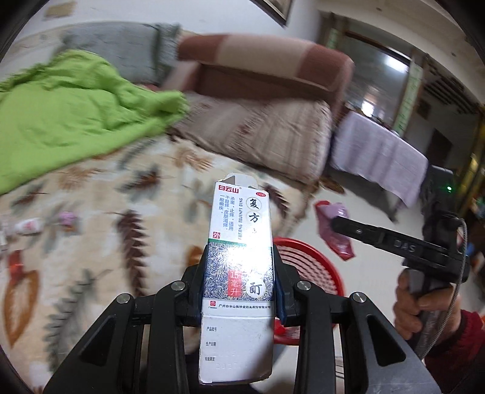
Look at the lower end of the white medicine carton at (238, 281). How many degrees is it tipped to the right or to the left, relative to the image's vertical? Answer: Left by 2 degrees
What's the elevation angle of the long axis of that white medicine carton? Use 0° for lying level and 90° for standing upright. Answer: 19 degrees
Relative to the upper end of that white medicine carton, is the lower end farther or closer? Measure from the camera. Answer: Closer
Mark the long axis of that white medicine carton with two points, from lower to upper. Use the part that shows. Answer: (235, 387) and (241, 173)
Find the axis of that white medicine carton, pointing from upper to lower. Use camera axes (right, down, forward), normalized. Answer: [-0.02, 0.81, -0.59]
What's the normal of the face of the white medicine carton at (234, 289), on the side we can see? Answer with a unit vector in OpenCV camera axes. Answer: [0.26, -0.57, -0.78]
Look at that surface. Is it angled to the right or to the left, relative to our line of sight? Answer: Right
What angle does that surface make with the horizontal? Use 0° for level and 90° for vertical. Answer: 19 degrees
